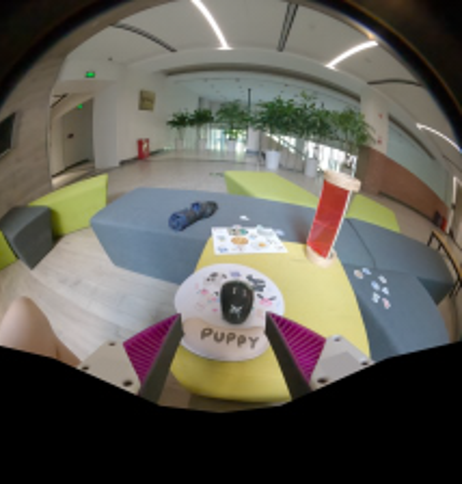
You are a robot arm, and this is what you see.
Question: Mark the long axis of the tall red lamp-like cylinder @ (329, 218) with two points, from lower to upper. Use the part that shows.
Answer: (314, 263) and (340, 172)

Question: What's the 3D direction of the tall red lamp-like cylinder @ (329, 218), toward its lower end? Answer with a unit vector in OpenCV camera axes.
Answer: x=-0.02, y=0.81, z=0.59

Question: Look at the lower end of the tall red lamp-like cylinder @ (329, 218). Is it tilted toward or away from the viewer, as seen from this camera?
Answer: away from the viewer

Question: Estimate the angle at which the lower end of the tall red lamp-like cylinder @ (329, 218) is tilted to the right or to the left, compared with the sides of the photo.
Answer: 16° to the left

